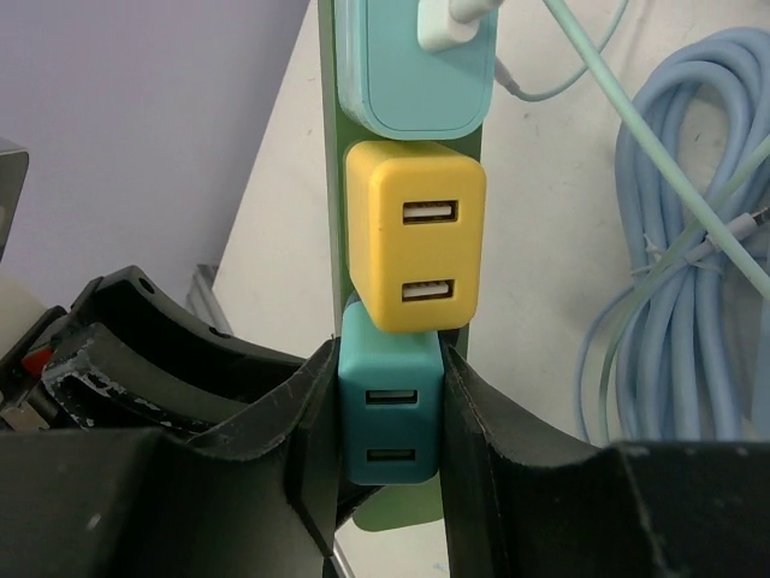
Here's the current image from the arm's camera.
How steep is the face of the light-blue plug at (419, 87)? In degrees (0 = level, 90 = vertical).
56°
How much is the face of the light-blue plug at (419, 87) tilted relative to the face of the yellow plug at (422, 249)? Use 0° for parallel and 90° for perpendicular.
2°
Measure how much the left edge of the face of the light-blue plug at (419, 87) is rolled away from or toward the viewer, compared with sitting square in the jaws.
5° toward the viewer
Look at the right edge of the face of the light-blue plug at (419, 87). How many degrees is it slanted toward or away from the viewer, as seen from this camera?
8° away from the viewer
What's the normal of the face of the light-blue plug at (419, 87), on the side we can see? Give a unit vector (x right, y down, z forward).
[0.07, 0.31, -0.95]
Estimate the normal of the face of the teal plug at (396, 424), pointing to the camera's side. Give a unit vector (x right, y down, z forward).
[-0.01, 0.25, -0.97]
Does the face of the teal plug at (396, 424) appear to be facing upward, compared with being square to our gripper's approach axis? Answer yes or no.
yes
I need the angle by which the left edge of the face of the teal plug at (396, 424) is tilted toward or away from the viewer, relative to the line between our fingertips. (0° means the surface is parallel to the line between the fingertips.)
0°
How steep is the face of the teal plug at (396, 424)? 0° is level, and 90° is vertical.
50°
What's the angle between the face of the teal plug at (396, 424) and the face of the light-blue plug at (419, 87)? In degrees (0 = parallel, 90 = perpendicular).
6°
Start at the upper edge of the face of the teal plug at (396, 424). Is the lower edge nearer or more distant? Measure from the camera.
more distant
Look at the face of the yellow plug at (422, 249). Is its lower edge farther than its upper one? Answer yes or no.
yes
